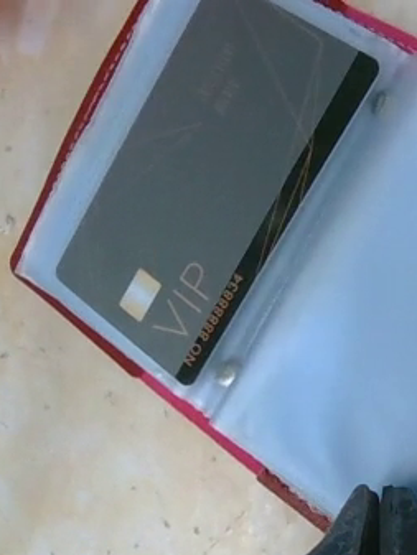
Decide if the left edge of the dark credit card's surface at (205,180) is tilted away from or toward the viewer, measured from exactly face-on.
away
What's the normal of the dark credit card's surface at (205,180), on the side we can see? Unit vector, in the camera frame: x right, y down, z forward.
x=-0.58, y=-0.20, z=-0.79
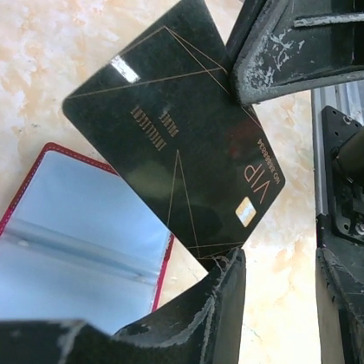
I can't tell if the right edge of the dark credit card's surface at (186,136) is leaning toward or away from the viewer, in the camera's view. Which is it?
away
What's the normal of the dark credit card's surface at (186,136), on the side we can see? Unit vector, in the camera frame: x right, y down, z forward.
x=0.61, y=0.15, z=-0.78
